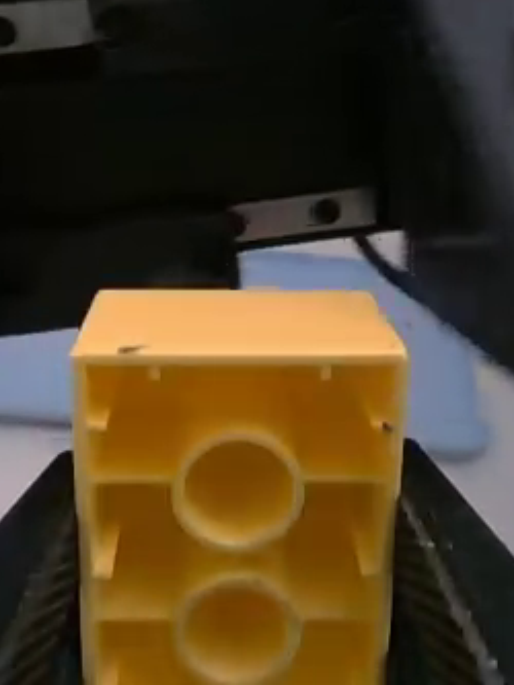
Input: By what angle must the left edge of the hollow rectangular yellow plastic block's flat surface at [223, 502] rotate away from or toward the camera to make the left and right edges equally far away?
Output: 0 degrees
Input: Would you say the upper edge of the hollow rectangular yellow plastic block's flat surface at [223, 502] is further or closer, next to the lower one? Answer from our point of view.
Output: Closer
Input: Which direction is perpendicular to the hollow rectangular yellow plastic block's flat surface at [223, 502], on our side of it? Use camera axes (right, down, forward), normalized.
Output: (0.05, 0.28, -0.96)
